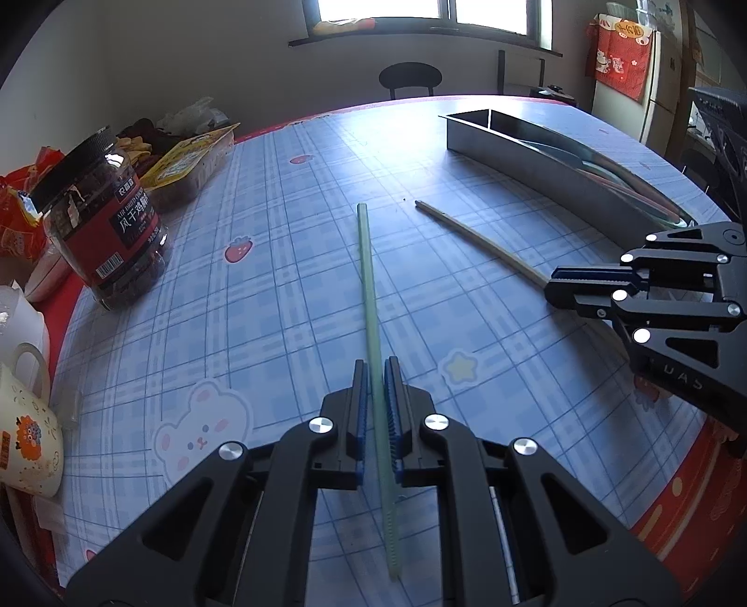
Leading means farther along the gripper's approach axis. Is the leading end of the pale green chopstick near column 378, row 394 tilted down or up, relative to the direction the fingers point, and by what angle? up by 36°
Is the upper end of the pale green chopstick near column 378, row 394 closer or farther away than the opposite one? farther away
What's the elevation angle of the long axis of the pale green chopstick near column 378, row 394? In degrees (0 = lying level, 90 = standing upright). 1°
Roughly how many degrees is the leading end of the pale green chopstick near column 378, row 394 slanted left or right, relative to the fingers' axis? left by 5°
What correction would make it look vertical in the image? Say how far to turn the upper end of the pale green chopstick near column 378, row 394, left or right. turn it right by 5°
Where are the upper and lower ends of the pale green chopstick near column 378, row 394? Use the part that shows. column 361, row 202 and column 396, row 579
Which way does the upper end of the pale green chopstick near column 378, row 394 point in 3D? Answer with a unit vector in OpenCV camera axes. [-0.08, -0.79, 0.61]
